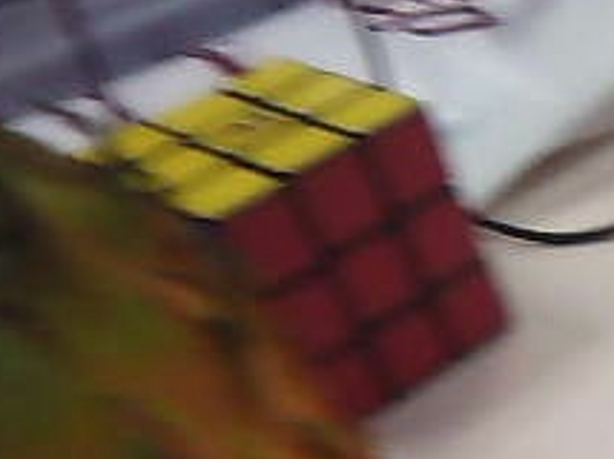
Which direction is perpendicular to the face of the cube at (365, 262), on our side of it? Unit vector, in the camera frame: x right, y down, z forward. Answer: (0.50, 0.20, -0.85)
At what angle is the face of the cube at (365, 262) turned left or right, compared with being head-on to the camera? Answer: 32° right
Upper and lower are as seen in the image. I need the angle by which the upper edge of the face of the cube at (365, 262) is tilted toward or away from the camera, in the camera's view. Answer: 14° toward
